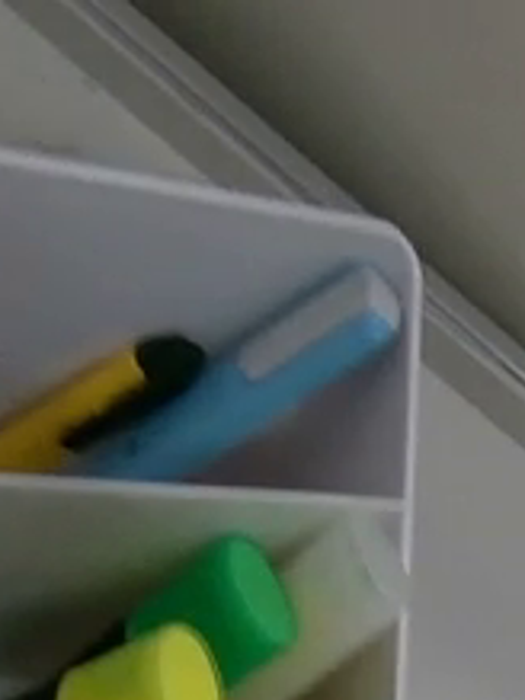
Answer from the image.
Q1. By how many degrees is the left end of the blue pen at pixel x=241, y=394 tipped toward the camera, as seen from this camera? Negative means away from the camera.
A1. -30

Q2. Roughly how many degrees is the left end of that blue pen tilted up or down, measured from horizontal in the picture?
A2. 35 degrees down

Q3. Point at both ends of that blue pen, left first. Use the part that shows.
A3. x=89, y=499 and x=393, y=290

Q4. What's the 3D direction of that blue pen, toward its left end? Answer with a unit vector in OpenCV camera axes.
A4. (-0.73, 0.51, 0.46)

